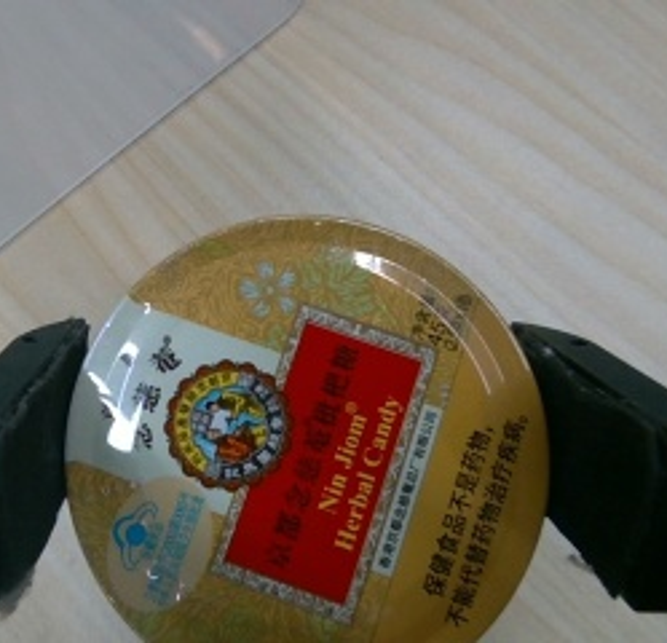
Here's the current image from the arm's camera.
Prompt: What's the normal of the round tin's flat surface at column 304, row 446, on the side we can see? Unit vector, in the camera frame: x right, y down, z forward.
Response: [0.12, -0.11, -0.99]

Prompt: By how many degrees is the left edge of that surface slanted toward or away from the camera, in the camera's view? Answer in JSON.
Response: {"direction": "toward", "degrees": 4}

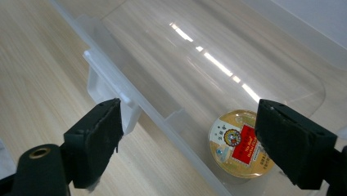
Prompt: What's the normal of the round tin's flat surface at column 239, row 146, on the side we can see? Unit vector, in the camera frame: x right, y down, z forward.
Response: [-0.10, -0.31, -0.95]

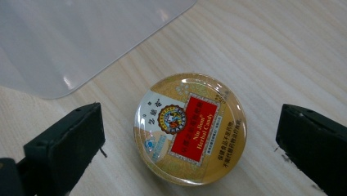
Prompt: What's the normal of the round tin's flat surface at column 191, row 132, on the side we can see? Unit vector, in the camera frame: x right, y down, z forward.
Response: [0.00, -0.23, -0.97]

